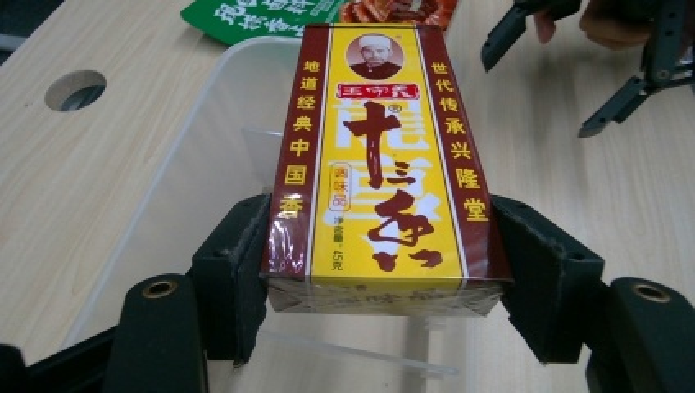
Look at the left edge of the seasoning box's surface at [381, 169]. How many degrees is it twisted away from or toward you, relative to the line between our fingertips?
0 degrees
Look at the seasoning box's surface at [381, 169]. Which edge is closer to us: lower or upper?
lower
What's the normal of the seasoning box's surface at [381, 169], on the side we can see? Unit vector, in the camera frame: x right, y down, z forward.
(0.00, -0.59, -0.81)
